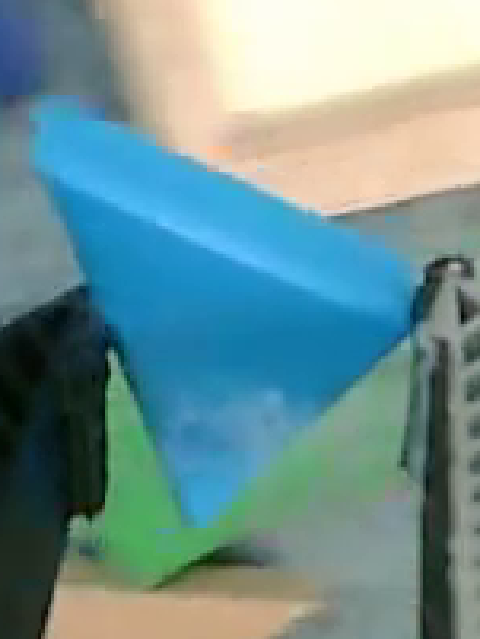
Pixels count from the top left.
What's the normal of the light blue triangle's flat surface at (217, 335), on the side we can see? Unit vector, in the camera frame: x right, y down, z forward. (-0.11, 0.76, -0.65)
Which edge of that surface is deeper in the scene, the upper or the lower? Lower.
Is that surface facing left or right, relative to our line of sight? Left.
